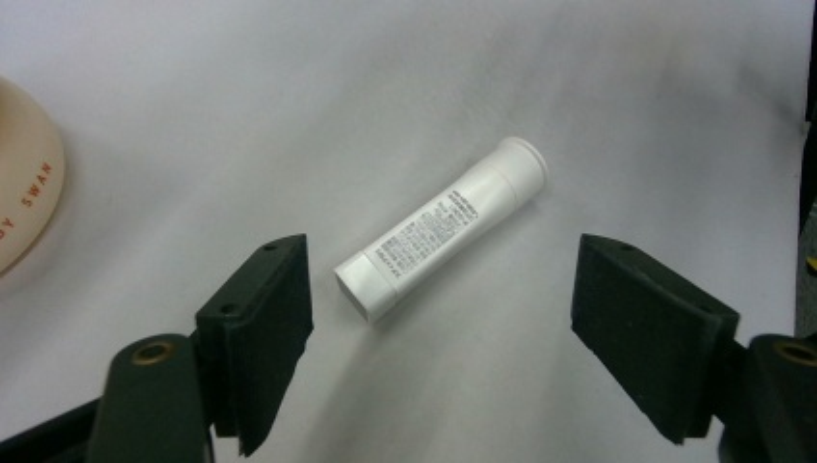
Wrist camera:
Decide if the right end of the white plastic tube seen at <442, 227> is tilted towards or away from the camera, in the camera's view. Away
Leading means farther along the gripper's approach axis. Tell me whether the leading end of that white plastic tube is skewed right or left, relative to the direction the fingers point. Right
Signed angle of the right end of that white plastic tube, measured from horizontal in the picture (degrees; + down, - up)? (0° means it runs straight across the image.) -37
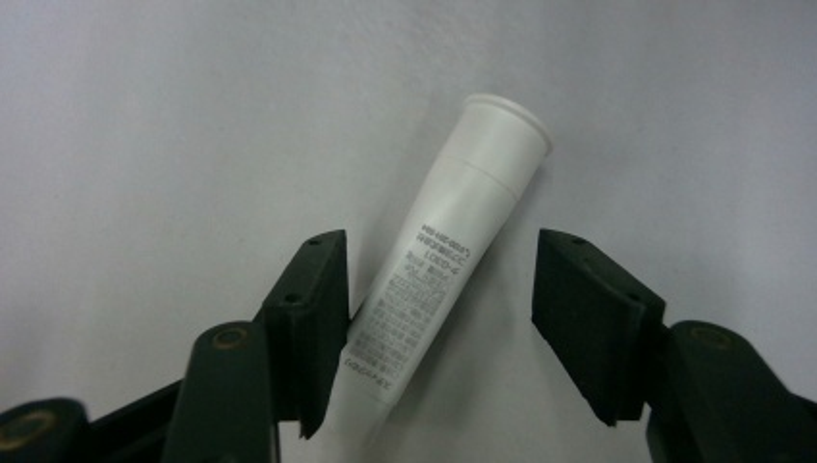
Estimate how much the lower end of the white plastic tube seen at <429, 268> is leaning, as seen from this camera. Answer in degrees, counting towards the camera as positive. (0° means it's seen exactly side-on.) -5
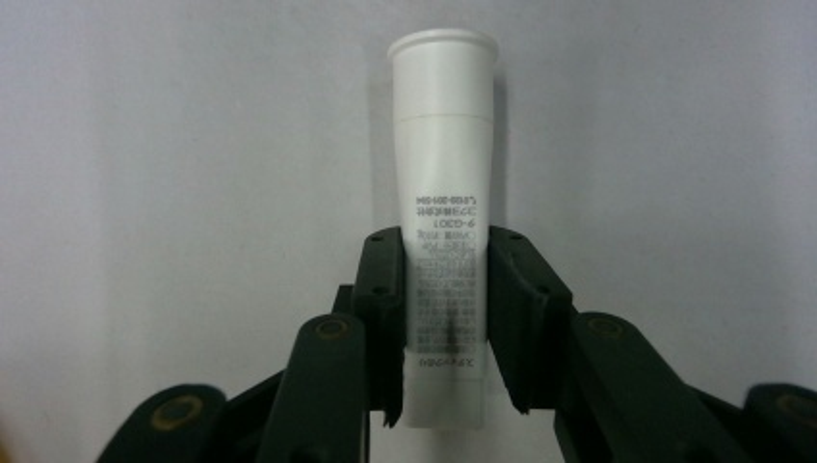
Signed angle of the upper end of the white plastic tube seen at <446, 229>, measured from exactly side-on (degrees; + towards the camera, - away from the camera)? 8
